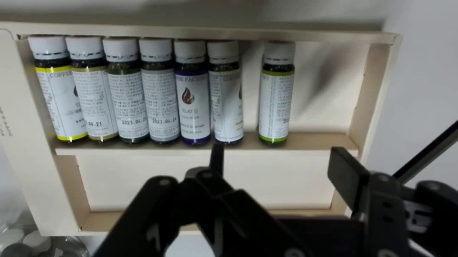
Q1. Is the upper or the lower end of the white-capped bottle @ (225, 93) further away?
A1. the lower end

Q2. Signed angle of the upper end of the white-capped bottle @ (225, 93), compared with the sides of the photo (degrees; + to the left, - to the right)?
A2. 6

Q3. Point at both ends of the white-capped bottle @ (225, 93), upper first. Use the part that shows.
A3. (220, 40) and (231, 143)

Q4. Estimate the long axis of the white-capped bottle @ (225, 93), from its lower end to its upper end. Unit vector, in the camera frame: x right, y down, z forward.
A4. x=-0.10, y=-0.90, z=-0.43

